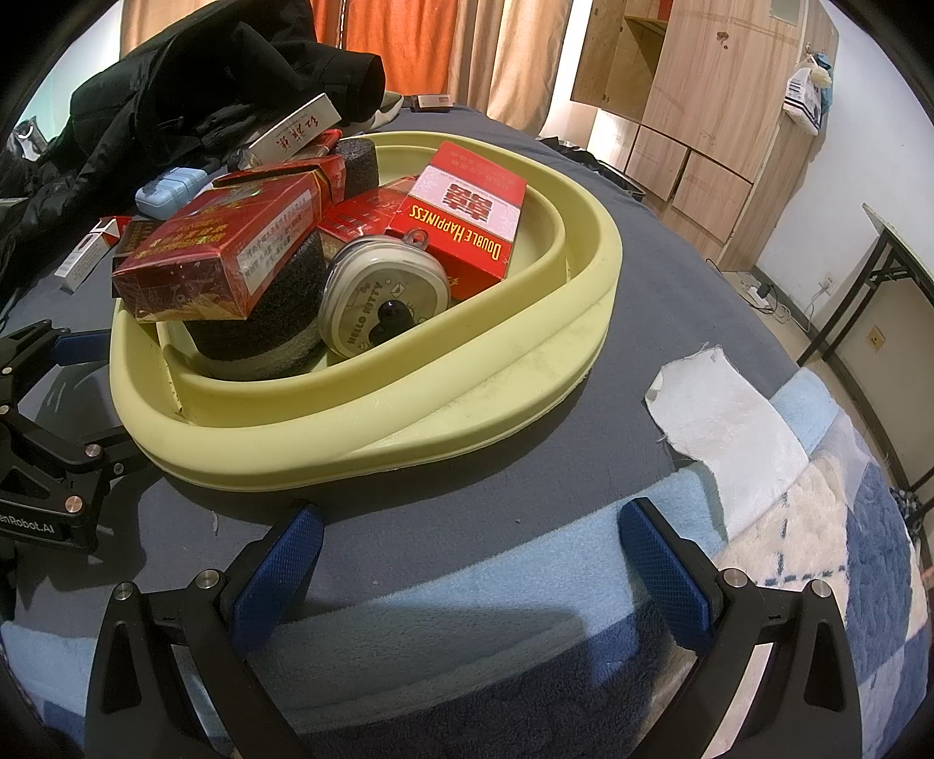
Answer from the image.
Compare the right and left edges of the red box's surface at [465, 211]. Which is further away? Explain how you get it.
Normal (right, down, forward): (0.44, -0.38, -0.82)
Result: The right edge
